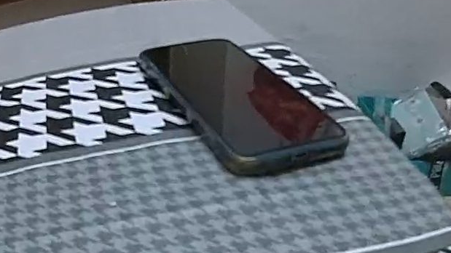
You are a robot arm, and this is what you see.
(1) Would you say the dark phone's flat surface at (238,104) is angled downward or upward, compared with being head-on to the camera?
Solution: Up.
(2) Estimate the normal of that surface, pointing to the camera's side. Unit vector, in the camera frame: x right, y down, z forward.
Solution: [0.04, -0.84, -0.54]
